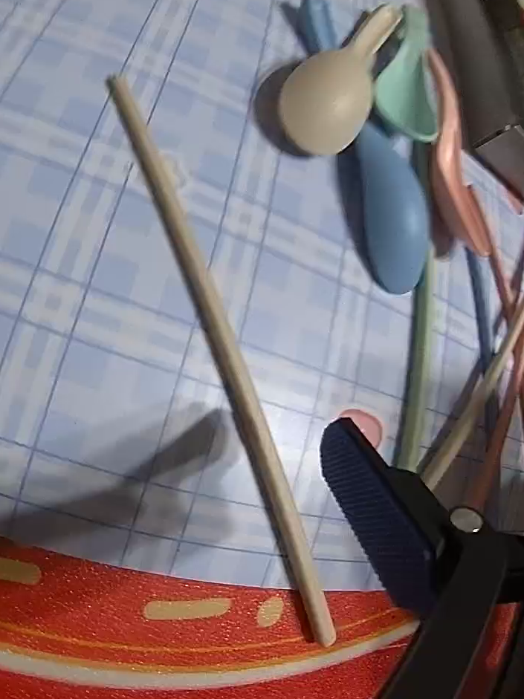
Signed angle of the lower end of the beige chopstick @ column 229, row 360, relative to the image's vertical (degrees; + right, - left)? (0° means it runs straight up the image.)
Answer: 20
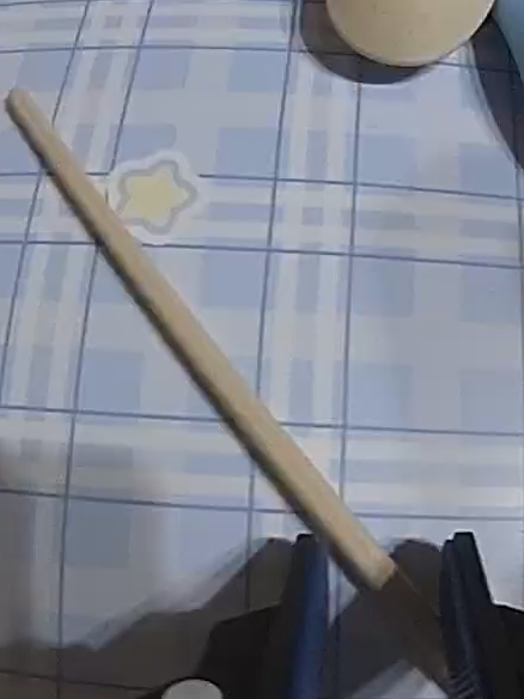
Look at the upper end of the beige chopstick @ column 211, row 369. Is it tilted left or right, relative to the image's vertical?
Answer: left
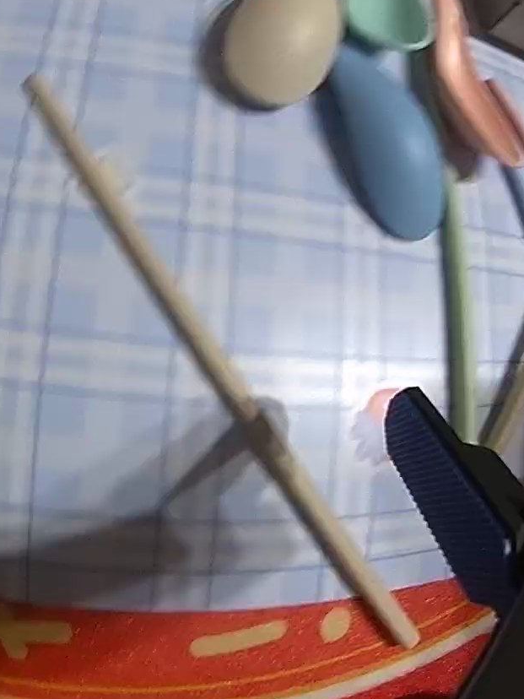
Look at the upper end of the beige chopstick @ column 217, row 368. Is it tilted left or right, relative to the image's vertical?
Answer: left
